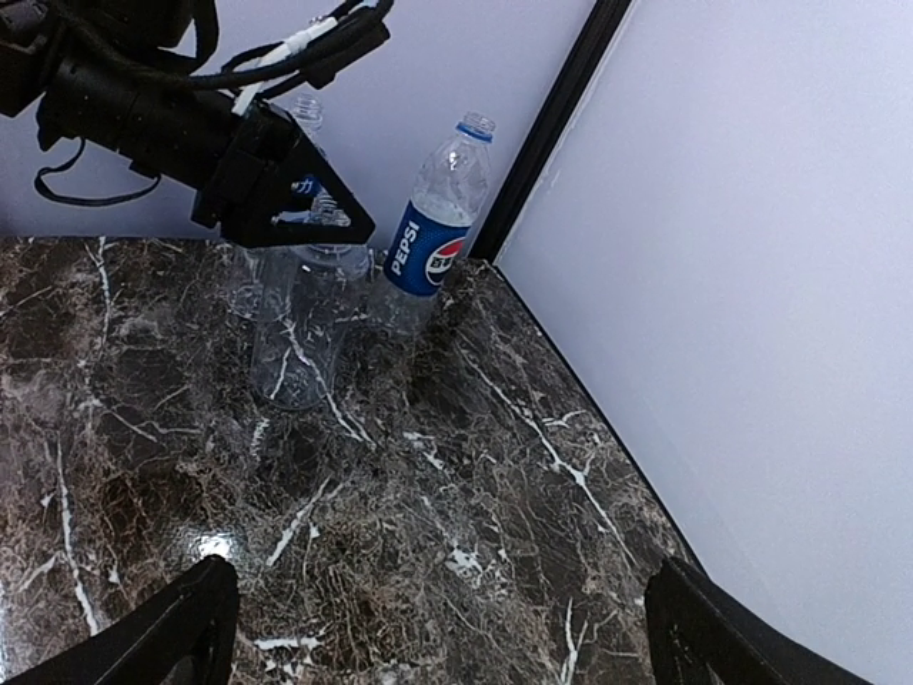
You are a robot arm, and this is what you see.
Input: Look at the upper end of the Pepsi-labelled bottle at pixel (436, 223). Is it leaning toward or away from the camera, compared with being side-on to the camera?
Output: Toward the camera
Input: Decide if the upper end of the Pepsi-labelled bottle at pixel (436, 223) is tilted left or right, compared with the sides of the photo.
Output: Right
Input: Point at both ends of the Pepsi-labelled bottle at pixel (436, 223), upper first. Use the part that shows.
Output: (483, 117) and (391, 331)
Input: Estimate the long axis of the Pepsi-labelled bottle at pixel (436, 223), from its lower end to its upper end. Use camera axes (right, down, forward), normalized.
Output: [0.39, -0.76, -0.53]
